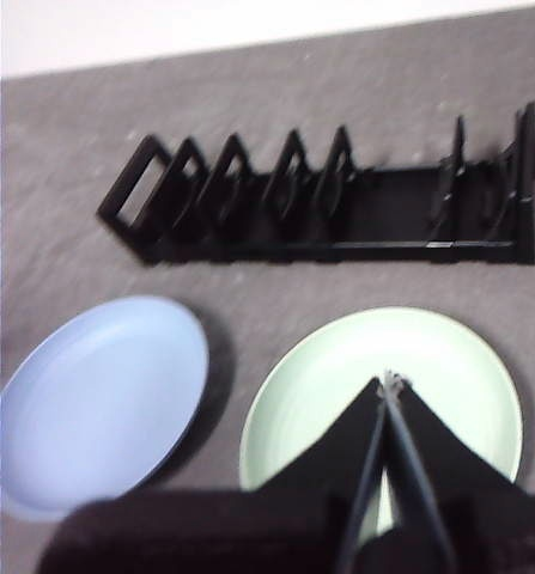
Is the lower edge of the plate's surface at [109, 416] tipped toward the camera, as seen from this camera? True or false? True
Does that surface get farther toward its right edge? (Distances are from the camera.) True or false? False
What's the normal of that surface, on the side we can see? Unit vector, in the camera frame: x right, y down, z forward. x=-0.38, y=-0.59, z=-0.72
